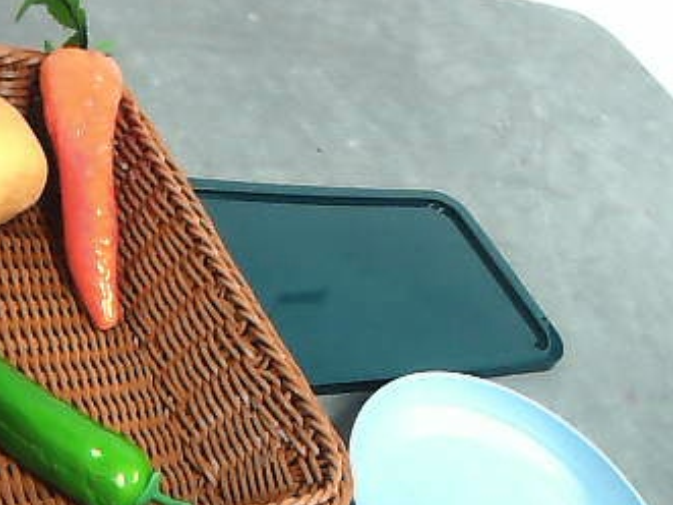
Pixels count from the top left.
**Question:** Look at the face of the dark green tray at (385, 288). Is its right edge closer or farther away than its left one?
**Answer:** Farther away

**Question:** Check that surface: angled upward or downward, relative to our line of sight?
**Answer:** Upward

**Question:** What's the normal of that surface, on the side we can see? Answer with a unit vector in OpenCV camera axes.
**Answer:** x=0.47, y=-0.71, z=-0.52

